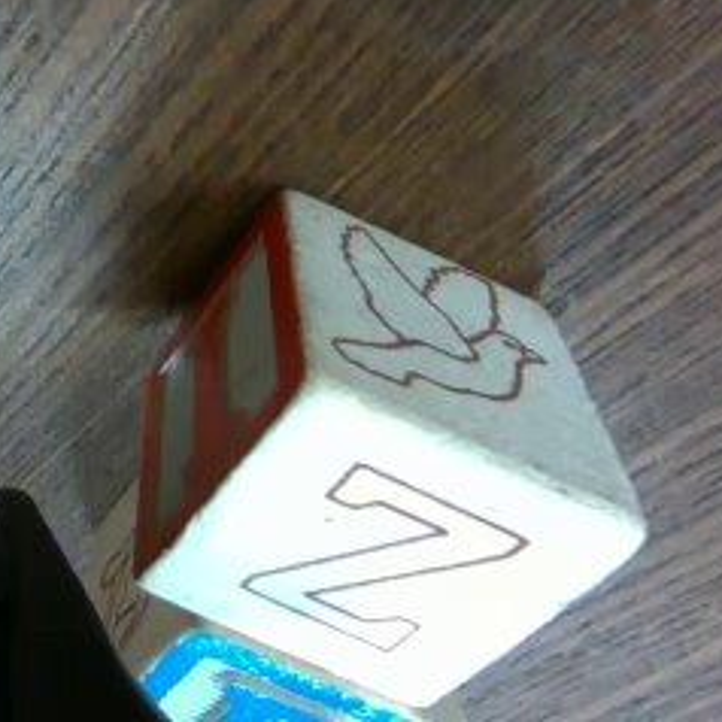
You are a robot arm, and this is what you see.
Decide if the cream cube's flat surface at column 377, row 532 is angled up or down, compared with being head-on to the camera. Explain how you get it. Normal (right, down, forward): [0.08, 0.63, -0.77]
Result: down
